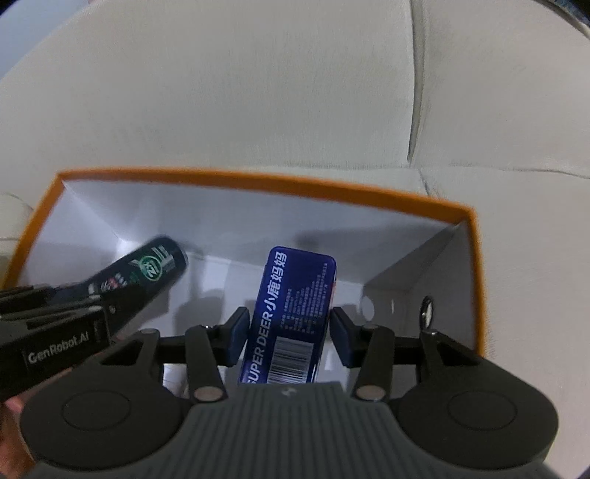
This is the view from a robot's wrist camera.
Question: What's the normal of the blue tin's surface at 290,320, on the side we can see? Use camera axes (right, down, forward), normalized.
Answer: (-0.02, -0.36, -0.93)

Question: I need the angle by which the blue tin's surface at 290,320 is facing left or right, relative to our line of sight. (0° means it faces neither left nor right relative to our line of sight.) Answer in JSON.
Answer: {"direction": "left", "degrees": 2}

